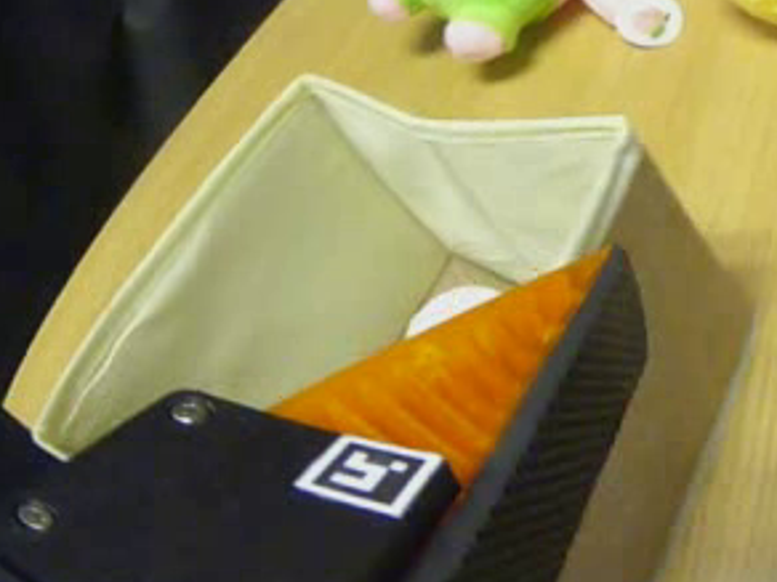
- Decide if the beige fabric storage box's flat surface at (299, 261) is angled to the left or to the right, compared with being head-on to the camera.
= To the right
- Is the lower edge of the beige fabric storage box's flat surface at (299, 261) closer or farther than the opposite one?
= Farther
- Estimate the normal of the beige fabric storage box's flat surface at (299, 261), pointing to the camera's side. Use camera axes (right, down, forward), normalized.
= [0.66, 0.19, -0.72]
